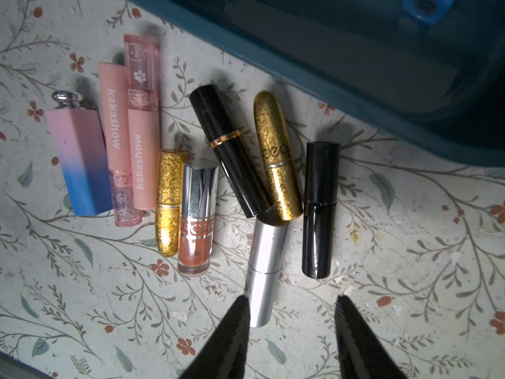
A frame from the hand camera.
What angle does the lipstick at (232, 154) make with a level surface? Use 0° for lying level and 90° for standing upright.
1°.
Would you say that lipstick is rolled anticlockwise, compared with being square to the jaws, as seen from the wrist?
Yes.
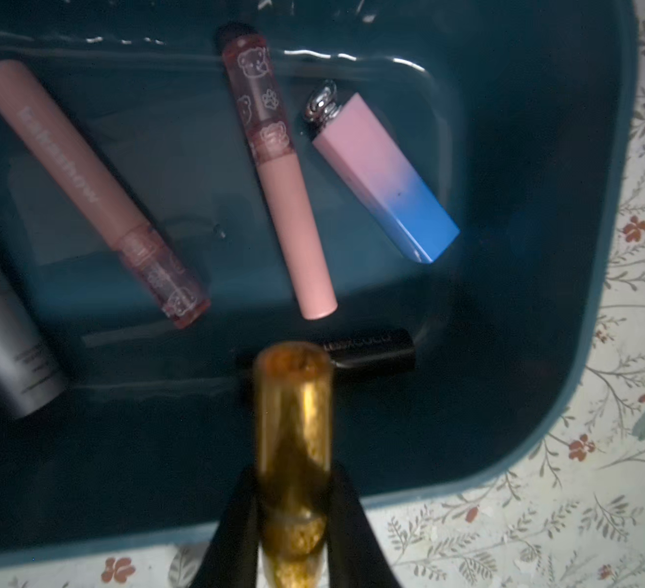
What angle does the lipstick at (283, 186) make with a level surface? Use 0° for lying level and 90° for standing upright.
1°.
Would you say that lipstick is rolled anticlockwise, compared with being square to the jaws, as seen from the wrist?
Yes.
